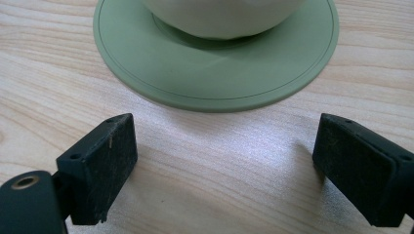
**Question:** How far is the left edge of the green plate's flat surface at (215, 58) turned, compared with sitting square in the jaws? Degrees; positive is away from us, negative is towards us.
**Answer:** 1

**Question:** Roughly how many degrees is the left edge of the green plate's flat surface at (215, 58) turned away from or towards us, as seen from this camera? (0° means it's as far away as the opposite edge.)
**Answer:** 2 degrees towards.

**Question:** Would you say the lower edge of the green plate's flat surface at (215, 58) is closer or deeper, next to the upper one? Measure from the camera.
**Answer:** Closer.

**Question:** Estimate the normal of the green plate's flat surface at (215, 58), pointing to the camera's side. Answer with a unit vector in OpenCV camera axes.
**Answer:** x=0.00, y=-0.45, z=-0.89

